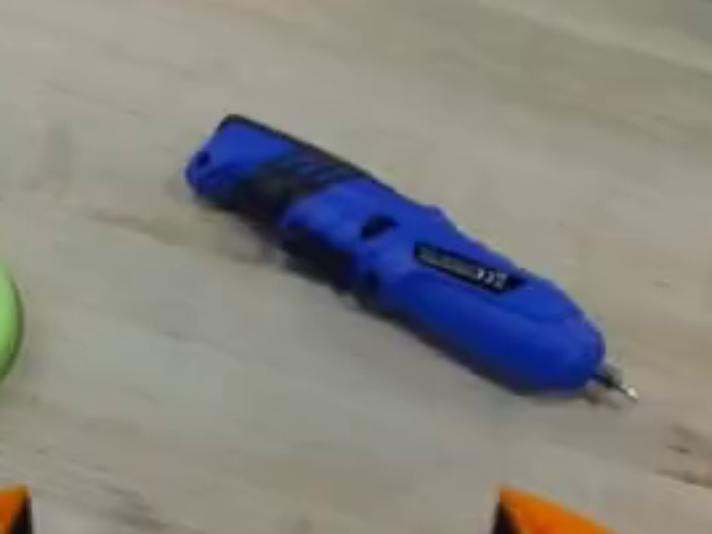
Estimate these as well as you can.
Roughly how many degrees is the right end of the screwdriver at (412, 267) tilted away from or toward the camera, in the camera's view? 3 degrees toward
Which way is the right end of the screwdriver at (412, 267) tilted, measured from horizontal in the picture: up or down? Down
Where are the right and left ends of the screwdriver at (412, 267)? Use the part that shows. (627, 402) and (202, 135)
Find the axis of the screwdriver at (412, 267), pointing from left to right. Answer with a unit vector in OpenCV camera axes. (0.84, 0.53, -0.10)
